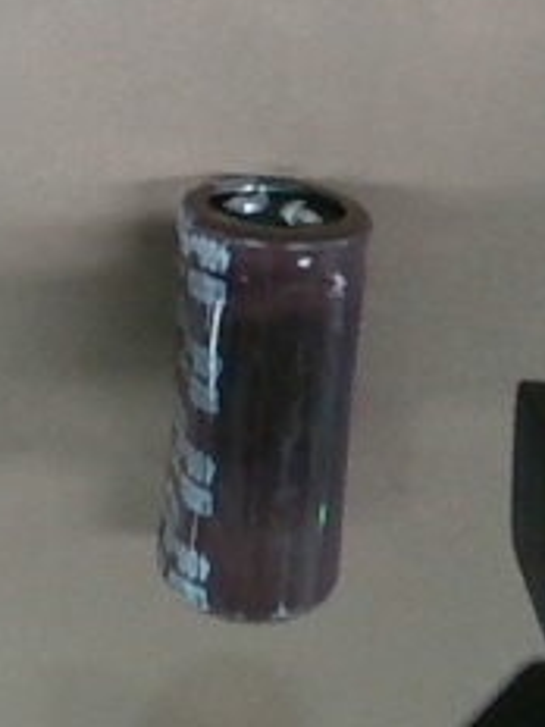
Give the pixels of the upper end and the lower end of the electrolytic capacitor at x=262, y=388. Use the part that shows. x=274, y=176 and x=248, y=621
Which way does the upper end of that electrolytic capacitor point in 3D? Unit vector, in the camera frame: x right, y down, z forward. (0.06, -0.92, -0.39)
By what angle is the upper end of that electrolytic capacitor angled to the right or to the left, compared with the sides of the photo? to the right by 3°
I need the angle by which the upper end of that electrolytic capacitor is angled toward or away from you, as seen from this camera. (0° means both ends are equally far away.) toward me by 25°
